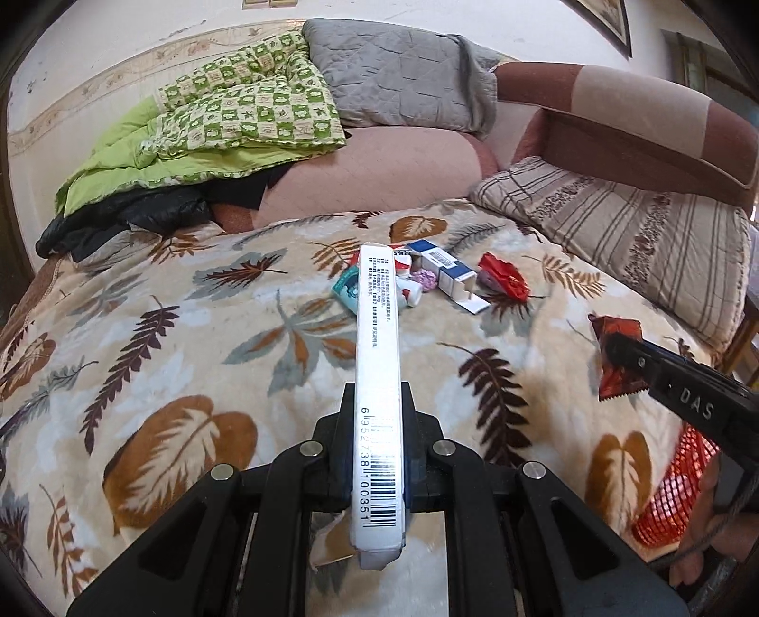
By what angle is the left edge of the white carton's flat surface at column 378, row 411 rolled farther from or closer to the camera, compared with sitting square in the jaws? Closer to the camera by 8 degrees
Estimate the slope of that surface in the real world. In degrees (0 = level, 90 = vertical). 21 degrees
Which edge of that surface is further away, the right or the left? The right edge
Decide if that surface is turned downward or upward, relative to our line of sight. Upward
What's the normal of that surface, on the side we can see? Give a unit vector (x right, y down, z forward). (0.15, -0.55, -0.82)
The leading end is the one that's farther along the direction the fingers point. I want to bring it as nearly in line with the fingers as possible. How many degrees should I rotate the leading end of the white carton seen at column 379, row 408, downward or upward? Turn it downward by 43 degrees
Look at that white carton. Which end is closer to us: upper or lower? The lower end
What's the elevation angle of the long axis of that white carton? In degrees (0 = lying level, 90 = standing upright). 20 degrees
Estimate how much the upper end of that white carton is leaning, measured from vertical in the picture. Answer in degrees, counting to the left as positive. 1
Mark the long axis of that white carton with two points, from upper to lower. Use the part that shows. column 376, row 243 and column 381, row 569
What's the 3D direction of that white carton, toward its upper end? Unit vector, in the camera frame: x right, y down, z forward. (-0.02, -0.83, 0.55)
